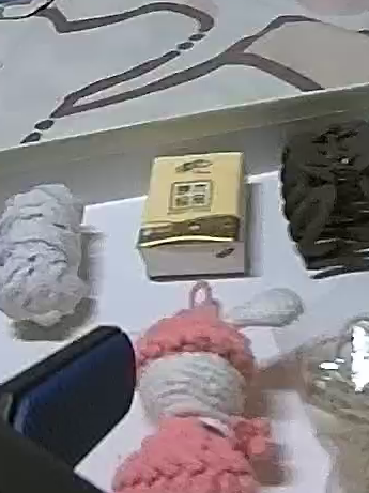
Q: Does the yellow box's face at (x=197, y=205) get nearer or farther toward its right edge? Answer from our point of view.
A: Nearer
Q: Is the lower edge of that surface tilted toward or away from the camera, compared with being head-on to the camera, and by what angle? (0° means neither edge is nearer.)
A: 48° toward the camera
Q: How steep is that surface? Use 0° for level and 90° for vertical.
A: 4°
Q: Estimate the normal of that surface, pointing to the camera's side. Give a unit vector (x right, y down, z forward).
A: (-0.20, -0.69, -0.70)
